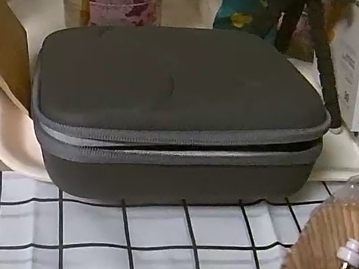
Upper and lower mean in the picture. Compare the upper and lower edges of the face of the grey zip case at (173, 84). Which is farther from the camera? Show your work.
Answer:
Normal (right, down, forward): [0.10, -0.79, -0.61]
Result: Upper
